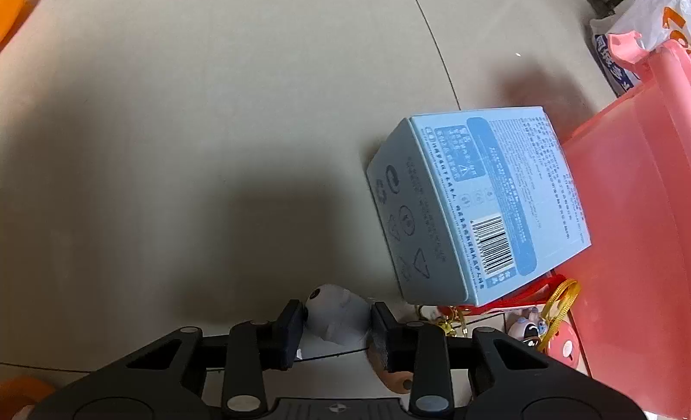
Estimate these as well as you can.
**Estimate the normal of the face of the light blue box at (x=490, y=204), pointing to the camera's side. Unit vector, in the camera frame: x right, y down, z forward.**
(0.20, -0.25, -0.95)

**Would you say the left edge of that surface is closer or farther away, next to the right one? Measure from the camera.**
closer

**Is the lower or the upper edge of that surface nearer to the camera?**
lower

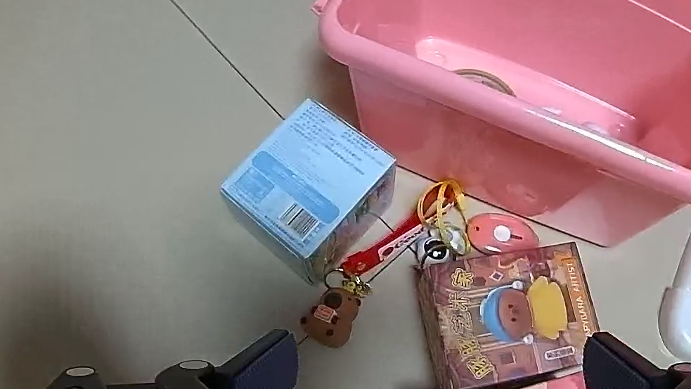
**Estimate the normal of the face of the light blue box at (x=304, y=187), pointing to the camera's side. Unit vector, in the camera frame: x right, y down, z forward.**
(-0.05, -0.41, -0.91)

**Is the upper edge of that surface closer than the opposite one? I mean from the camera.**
no

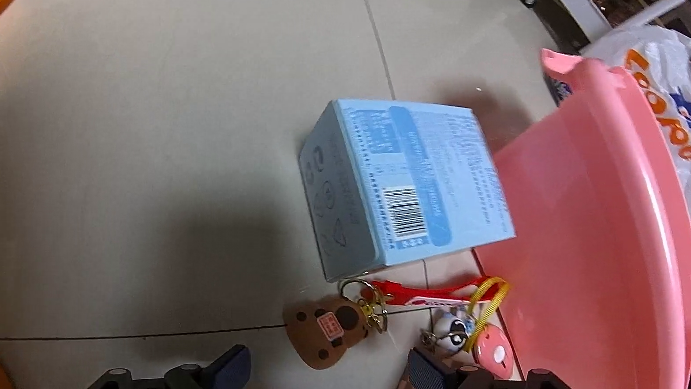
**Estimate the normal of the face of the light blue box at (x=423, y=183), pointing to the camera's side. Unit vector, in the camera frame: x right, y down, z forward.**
(0.36, -0.35, -0.87)

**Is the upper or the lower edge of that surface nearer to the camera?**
lower

